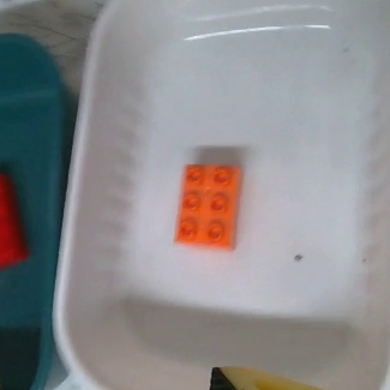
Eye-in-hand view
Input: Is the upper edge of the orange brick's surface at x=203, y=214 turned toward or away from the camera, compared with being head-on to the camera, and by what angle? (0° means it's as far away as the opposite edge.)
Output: away from the camera by 8 degrees
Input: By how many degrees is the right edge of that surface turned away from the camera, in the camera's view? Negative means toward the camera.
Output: -7
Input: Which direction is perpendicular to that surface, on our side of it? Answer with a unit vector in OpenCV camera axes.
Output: x=-0.14, y=-0.17, z=-0.97
